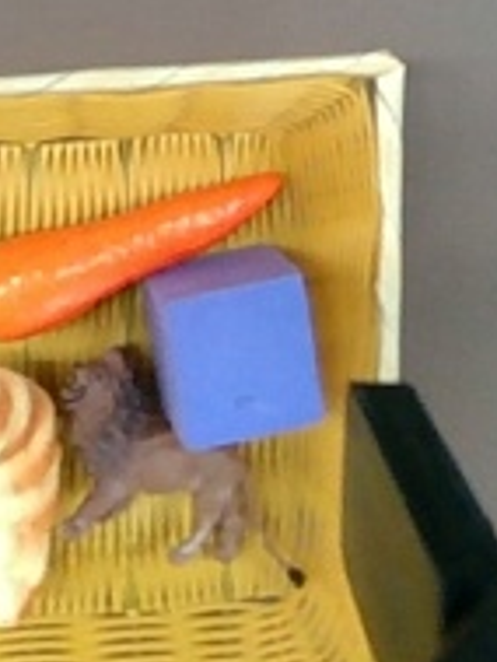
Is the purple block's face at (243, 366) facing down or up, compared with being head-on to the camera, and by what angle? 17 degrees down
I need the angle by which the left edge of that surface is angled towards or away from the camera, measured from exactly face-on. 11 degrees towards the camera
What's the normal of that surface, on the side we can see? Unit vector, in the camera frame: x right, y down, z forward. x=0.19, y=0.27, z=-0.94
